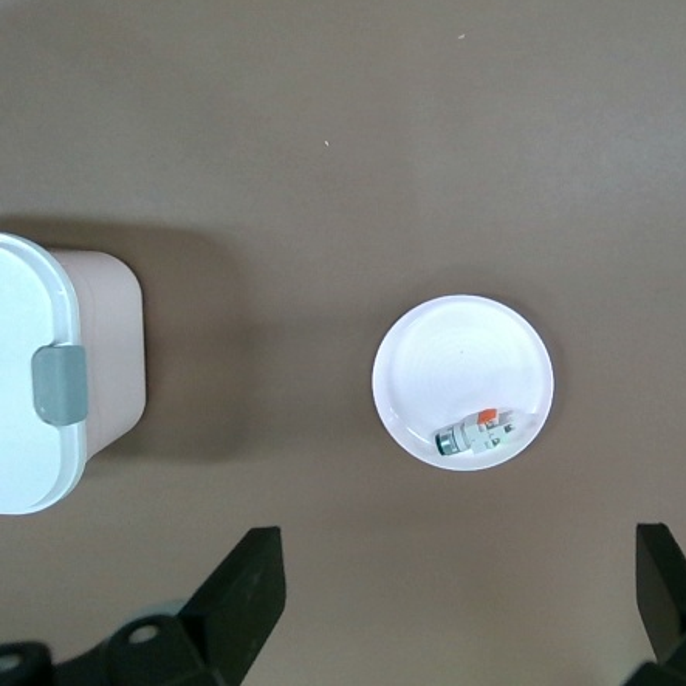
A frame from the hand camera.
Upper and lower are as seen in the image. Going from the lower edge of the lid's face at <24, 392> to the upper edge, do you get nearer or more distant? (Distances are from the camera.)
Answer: nearer
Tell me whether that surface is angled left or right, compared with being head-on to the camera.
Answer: left
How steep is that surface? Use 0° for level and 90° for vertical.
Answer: 2°
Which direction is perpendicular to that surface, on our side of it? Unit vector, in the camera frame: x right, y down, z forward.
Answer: [-0.30, 0.18, -0.94]
